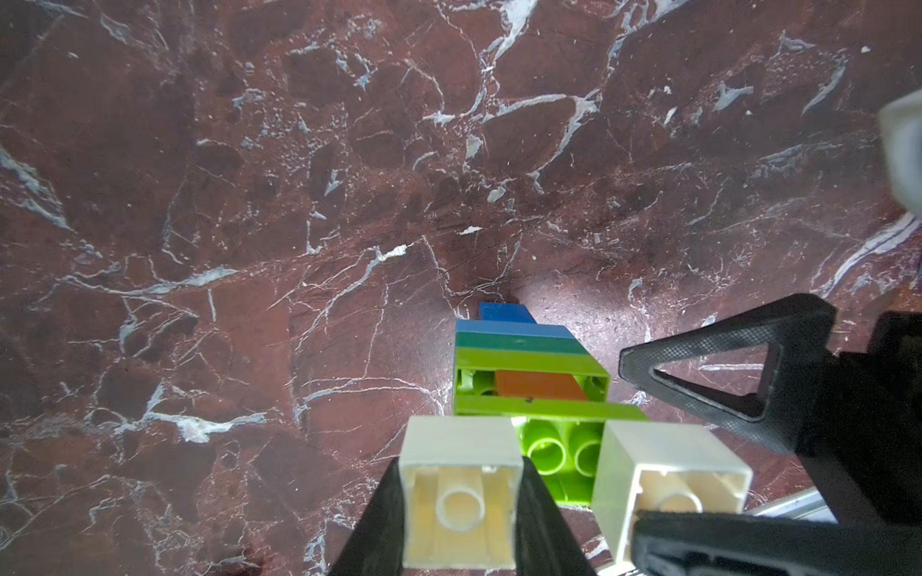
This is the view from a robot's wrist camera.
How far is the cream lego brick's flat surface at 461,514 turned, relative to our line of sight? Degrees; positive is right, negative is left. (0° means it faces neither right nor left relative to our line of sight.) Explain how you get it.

Normal (right, down, forward): (0.02, 0.13, -0.99)
Result: 1

